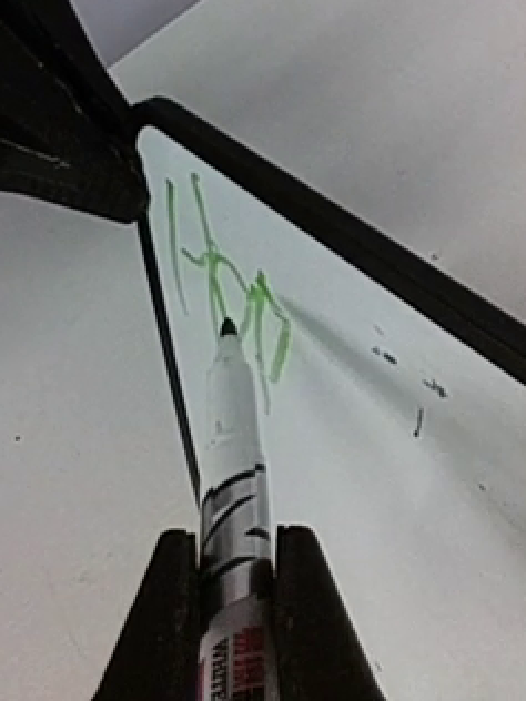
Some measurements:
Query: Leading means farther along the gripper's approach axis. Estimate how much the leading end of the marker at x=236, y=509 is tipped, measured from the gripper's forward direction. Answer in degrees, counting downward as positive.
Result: 5
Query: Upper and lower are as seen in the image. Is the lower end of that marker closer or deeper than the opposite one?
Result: closer
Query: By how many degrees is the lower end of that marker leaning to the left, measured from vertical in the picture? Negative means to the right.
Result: -1
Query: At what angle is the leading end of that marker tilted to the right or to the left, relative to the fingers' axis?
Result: left by 1°
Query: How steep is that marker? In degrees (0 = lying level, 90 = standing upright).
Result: 20°
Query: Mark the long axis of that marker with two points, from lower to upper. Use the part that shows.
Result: x=240, y=700 and x=233, y=318
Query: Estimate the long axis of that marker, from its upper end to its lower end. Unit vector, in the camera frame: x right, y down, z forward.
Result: x=0.04, y=0.58, z=-0.82
